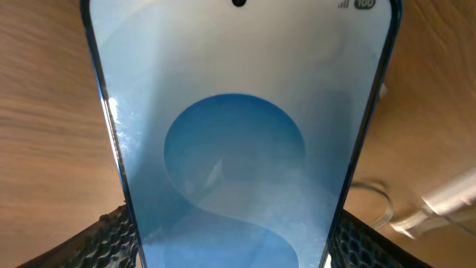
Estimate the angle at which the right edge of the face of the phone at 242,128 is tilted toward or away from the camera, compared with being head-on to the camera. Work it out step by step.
Normal (right, down, forward): x=-0.03, y=0.43, z=-0.90
Result: 1° toward the camera.
